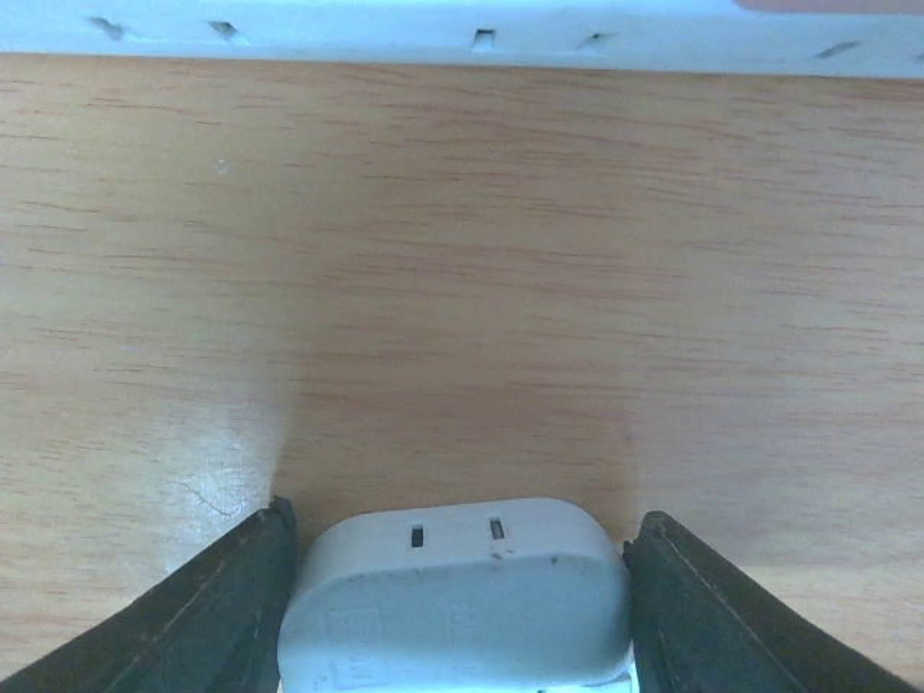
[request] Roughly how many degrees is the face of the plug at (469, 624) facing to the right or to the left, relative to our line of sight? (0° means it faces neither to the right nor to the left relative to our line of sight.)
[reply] 6° right
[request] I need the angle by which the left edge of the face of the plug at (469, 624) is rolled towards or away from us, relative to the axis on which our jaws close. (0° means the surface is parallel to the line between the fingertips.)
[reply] 4° towards
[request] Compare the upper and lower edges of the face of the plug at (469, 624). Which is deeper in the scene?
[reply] lower
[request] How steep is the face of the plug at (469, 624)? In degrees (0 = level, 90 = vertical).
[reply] 5°
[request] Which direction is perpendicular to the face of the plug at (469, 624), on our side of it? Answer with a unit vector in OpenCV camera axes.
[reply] x=0.07, y=0.15, z=-0.99
